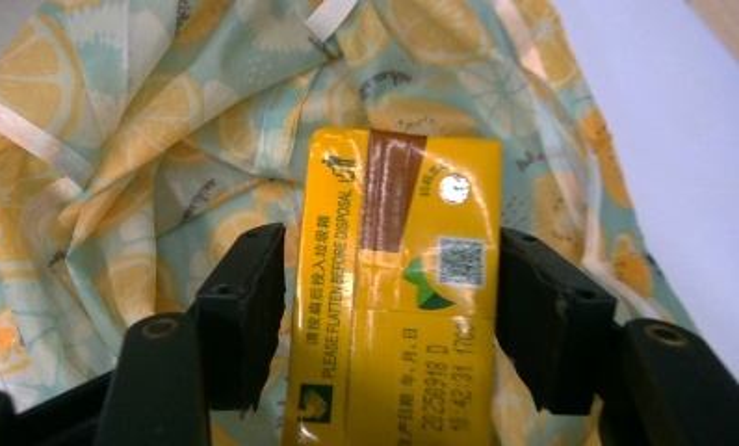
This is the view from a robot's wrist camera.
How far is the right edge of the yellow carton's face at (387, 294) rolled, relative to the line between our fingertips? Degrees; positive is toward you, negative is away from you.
-3
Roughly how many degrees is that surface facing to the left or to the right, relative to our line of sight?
9° right
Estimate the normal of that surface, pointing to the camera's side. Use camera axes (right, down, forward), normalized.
[0.11, -0.15, -0.98]
